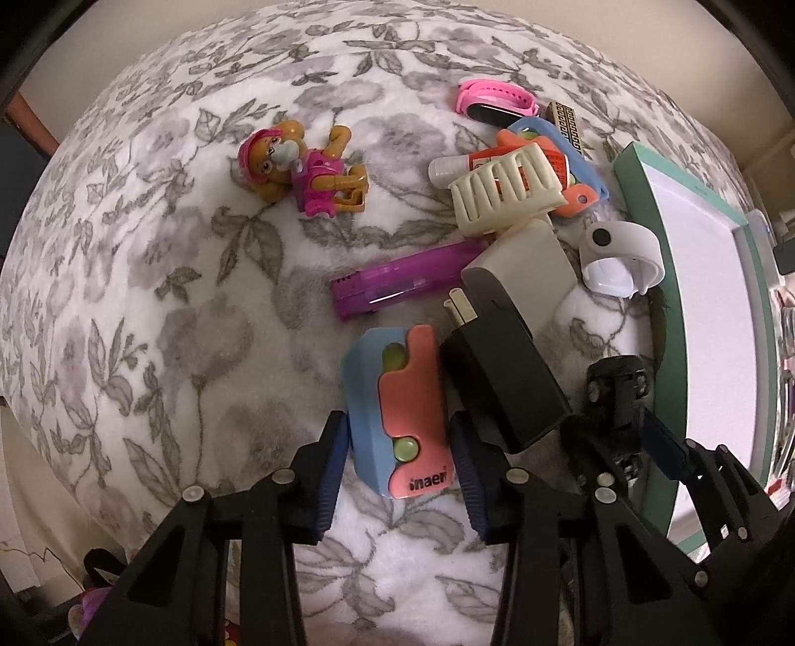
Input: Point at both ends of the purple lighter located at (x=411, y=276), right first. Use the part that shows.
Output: (x=489, y=249) and (x=334, y=305)
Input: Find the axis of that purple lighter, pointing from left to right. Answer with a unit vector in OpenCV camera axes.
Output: (0.92, -0.37, 0.14)
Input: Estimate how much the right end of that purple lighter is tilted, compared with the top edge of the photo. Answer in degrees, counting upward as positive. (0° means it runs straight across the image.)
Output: 20
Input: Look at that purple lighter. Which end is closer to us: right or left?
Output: Left.
